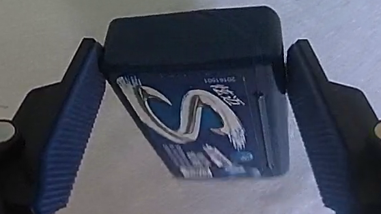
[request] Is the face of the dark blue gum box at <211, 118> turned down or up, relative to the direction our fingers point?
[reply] down
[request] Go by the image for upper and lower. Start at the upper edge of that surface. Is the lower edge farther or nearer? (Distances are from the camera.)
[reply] farther
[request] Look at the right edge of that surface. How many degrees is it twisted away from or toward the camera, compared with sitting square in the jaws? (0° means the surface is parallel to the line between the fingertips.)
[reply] toward by 5 degrees
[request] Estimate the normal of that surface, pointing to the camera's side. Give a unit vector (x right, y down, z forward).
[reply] (-0.10, 0.84, -0.54)
